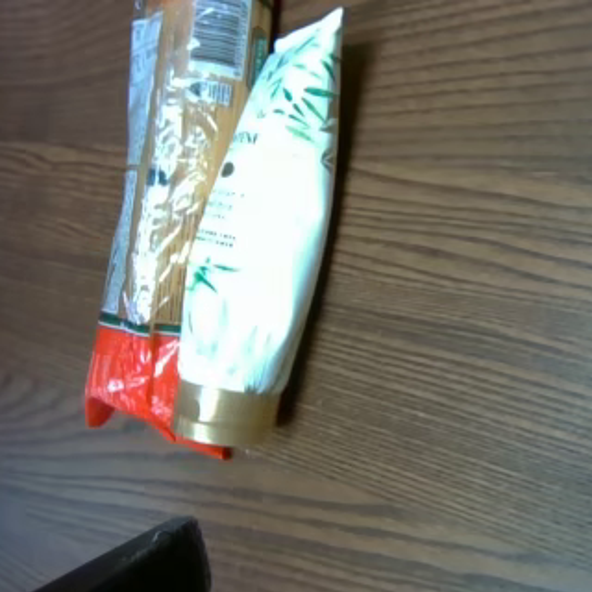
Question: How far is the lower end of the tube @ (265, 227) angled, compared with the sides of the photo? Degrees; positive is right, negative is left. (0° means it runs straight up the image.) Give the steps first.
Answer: Ends: lower (211, 444); upper (322, 2)
Result: -14

